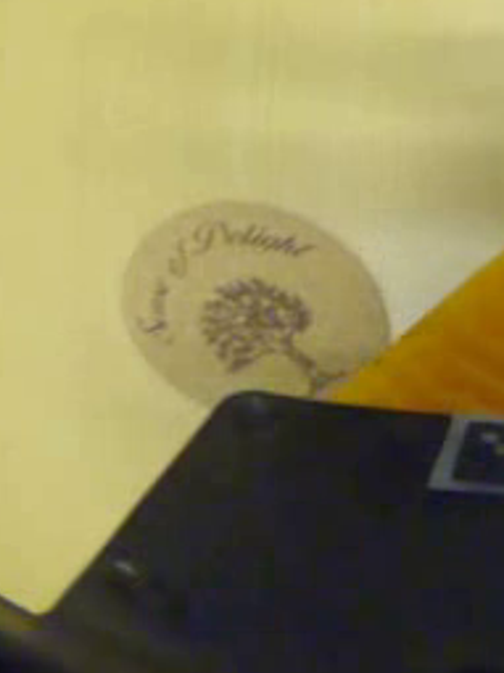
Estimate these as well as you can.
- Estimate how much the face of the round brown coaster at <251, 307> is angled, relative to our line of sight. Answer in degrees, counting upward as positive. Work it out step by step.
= Normal (right, down, forward): [-0.23, 0.03, -0.97]
Result: 0
